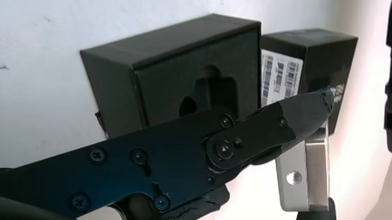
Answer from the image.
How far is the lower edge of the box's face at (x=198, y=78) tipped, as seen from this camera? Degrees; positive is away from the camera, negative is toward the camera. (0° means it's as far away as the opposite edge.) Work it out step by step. Normal (right, down, forward): x=0.68, y=0.24, z=-0.70
Result: 14
